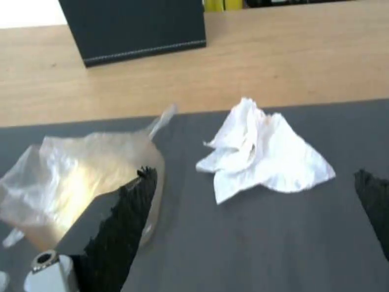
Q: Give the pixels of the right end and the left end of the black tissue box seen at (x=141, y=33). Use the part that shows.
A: (x=204, y=29) and (x=68, y=39)
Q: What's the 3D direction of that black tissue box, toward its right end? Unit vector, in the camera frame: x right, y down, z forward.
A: [0.99, -0.11, -0.03]
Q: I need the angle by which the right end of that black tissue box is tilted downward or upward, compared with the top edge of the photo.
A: 4° up
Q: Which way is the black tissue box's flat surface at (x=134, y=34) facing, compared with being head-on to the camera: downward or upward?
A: down
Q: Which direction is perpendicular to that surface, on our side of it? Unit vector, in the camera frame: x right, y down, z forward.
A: [0.04, 0.65, -0.76]
